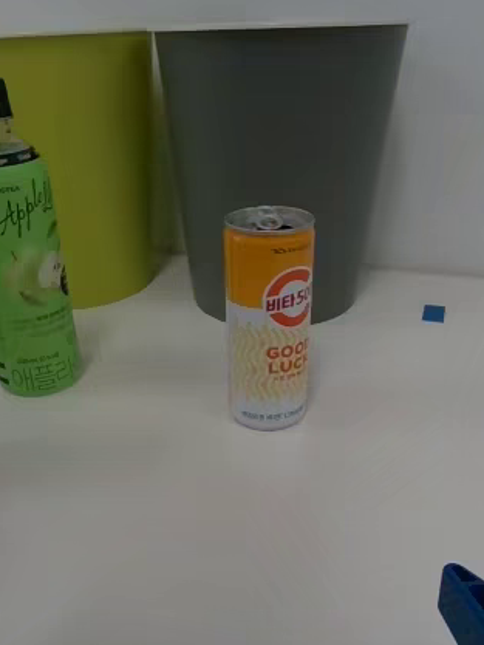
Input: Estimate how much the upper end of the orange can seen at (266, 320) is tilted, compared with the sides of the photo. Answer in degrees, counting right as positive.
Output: -2
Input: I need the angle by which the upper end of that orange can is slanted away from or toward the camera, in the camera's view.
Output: 26 degrees toward
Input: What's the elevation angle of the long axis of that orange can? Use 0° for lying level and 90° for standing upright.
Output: 88 degrees
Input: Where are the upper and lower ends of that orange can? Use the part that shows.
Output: (263, 206) and (269, 429)
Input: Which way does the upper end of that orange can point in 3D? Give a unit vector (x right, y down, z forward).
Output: (-0.05, -0.91, -0.42)
